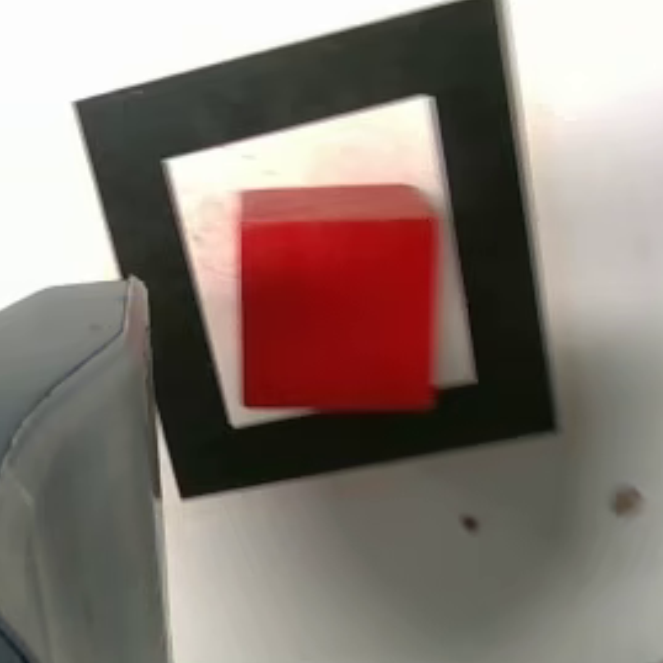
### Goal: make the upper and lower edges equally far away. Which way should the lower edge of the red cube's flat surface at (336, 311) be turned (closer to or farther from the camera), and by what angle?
Turn it closer to the camera by 17°.

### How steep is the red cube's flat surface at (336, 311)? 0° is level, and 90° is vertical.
1°.

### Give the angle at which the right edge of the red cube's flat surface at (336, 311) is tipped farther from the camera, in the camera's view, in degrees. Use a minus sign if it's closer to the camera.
4

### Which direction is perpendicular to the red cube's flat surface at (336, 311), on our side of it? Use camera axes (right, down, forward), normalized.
x=0.07, y=0.32, z=-0.95

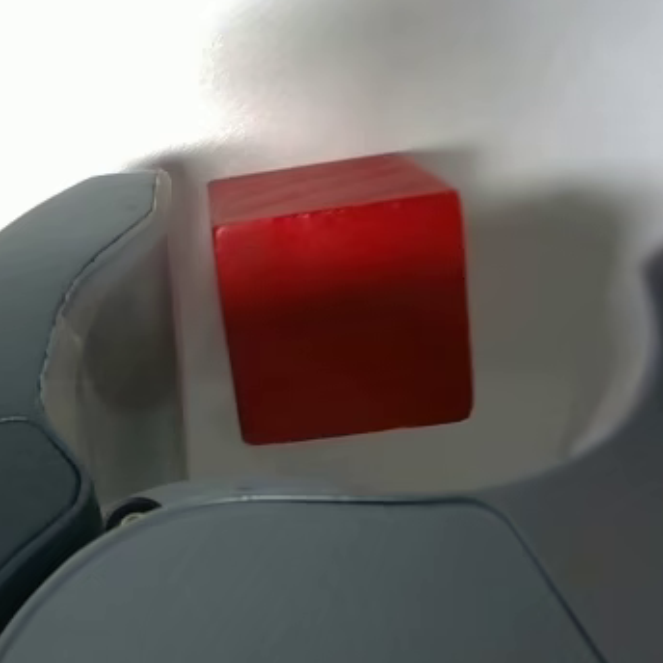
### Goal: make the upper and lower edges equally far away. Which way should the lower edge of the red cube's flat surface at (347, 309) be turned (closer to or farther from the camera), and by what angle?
Turn it closer to the camera by 21°.

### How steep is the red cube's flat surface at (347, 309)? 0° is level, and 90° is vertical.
0°.

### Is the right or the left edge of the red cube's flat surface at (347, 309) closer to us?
The left edge.

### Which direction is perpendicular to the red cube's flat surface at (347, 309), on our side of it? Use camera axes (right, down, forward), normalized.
x=0.15, y=0.37, z=-0.92

